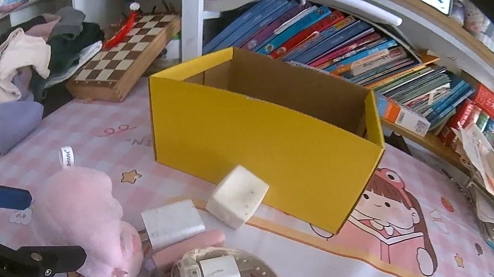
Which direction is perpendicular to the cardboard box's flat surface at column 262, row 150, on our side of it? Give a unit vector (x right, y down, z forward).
(-0.37, 0.44, -0.82)
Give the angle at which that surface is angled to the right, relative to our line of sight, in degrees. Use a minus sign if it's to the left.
-22
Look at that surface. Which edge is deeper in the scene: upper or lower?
The lower edge.
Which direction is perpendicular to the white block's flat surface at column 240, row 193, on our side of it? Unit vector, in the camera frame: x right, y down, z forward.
(0.34, -0.59, -0.73)
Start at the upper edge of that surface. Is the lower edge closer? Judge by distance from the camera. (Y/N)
Y
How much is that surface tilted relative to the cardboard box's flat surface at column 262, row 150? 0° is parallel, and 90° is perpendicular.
78°.
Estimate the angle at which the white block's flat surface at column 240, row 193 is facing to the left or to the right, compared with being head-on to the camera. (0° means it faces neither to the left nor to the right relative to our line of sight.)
To the right by 21°.
